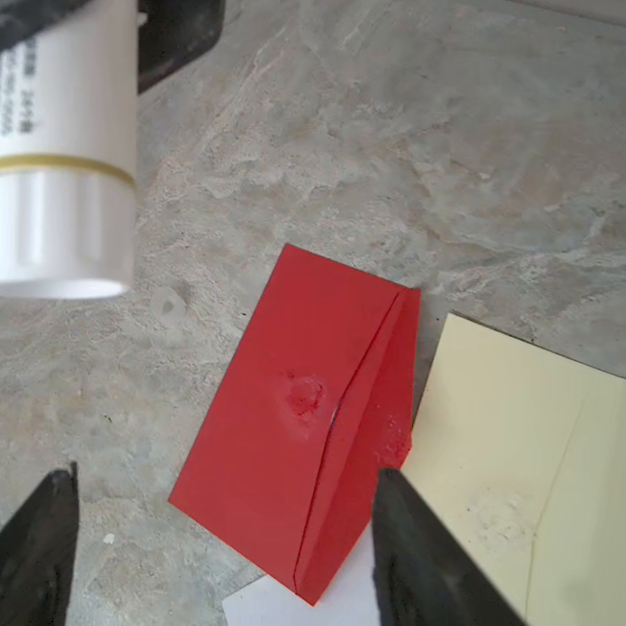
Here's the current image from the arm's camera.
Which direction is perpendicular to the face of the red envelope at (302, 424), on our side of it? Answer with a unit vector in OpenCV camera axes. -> x=-0.13, y=-0.32, z=-0.94
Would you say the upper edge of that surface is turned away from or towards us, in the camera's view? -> Away.
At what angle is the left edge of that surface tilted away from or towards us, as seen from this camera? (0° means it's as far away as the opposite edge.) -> Away by 9 deg.
